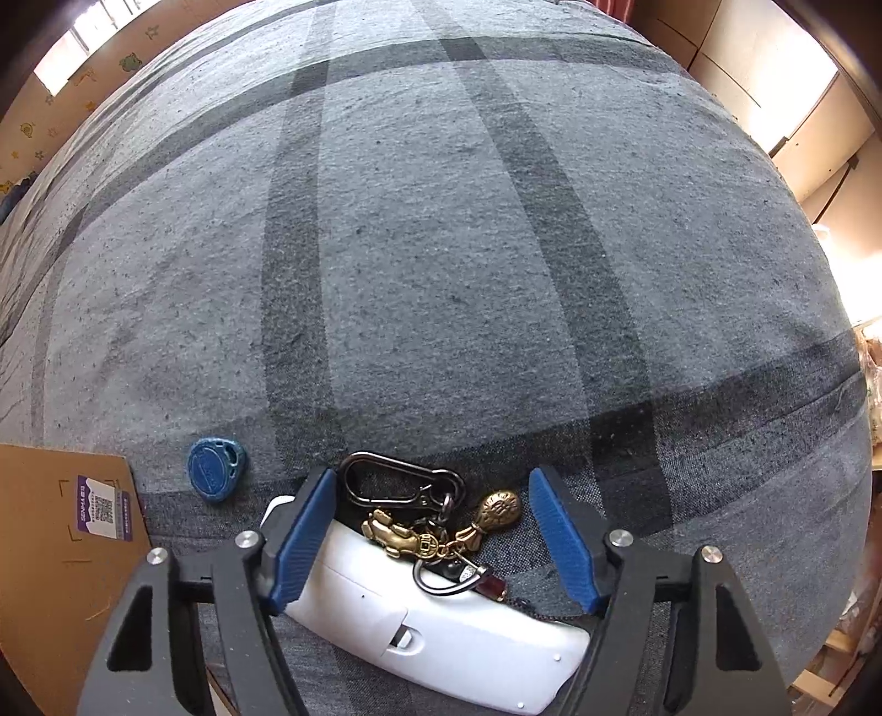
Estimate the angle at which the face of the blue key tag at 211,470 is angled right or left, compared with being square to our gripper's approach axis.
1 degree left
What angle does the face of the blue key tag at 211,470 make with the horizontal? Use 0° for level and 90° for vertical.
3 degrees
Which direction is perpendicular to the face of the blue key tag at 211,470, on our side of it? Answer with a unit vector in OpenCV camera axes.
(0.00, -0.22, -0.98)
